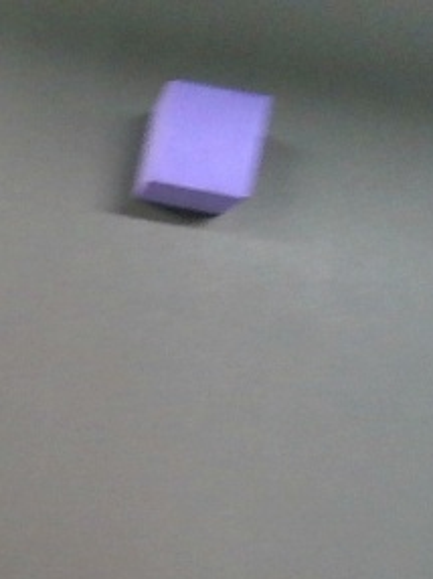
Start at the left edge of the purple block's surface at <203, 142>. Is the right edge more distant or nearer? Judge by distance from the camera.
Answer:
more distant
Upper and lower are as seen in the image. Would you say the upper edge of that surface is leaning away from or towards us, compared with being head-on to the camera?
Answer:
away
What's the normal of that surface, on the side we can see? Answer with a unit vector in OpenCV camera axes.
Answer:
[0.20, -0.08, -0.98]
